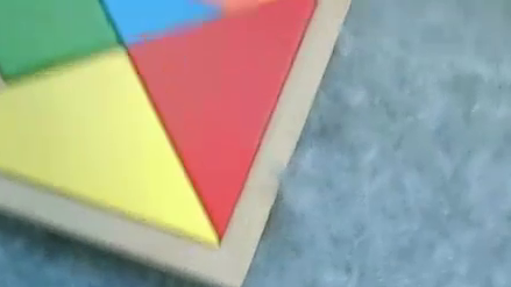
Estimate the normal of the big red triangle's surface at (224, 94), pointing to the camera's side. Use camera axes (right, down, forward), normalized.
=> [0.06, -0.46, -0.89]
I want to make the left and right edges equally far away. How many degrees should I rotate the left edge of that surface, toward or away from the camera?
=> Turn it 1 degree away from the camera.
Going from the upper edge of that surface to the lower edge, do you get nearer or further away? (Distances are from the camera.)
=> Nearer.
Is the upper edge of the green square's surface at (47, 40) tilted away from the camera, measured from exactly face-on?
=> Yes.
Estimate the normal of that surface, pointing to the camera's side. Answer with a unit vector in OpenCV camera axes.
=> [0.04, -0.45, -0.89]
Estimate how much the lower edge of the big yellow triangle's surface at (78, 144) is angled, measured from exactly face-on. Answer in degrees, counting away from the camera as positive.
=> -27
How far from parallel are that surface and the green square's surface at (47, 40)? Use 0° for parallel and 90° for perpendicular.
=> 1 degree.
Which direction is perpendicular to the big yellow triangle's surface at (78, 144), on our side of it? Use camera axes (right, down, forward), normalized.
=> [0.03, -0.45, -0.89]
